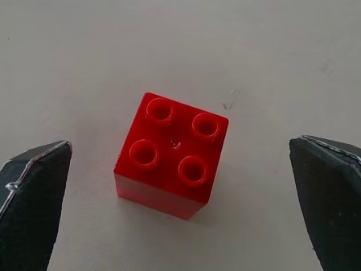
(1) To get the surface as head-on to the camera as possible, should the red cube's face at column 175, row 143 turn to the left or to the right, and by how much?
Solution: turn it 4° left
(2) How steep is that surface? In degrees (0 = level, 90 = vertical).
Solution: 6°
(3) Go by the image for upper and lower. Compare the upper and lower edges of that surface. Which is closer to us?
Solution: lower
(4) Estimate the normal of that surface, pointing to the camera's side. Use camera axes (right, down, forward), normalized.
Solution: (0.09, -0.34, -0.94)
